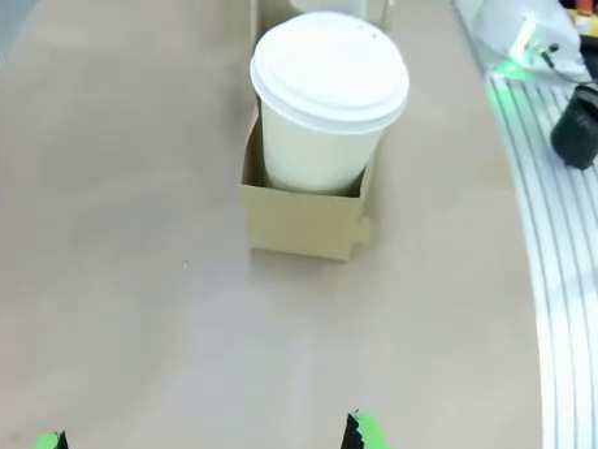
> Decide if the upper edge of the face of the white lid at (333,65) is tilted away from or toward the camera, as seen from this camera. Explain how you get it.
Normal (right, down, forward): [0.06, -0.35, -0.94]
Result: away from the camera
